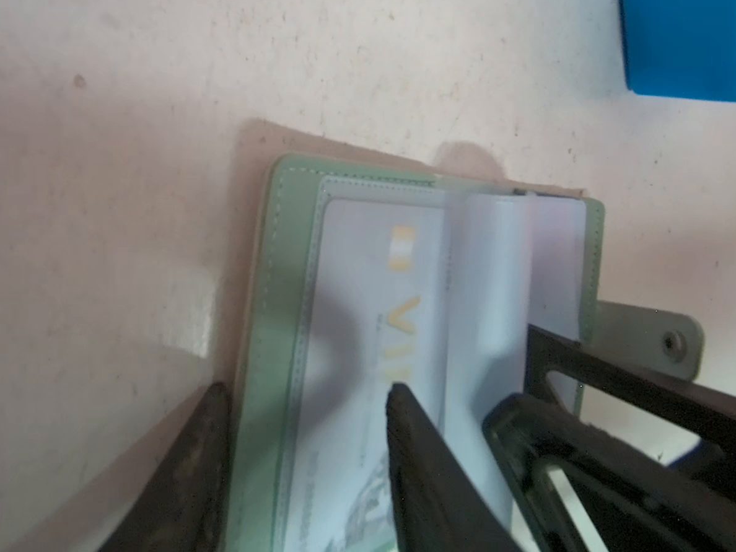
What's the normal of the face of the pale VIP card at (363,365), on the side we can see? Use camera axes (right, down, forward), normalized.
x=0.62, y=0.27, z=-0.74
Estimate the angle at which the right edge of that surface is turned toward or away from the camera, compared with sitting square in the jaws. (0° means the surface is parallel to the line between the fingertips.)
Away from the camera by 30°
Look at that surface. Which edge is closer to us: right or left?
The left edge
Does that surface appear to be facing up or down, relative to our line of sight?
Down
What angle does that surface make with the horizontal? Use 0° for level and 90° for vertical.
1°
